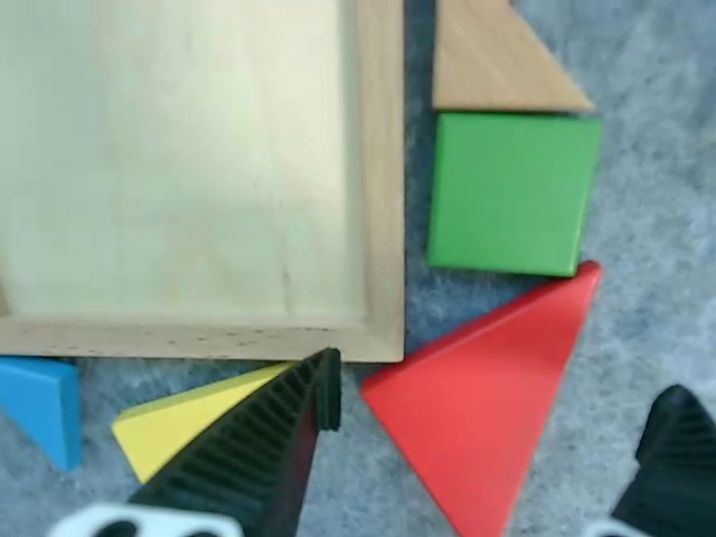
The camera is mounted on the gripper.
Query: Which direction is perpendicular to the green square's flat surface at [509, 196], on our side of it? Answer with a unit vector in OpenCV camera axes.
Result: x=-0.12, y=0.27, z=-0.96
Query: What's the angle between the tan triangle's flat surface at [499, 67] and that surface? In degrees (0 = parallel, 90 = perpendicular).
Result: 2°
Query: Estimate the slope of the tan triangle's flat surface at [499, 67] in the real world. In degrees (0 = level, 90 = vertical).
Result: 1°
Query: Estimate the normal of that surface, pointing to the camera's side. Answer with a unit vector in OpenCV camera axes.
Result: x=-0.10, y=0.30, z=-0.95
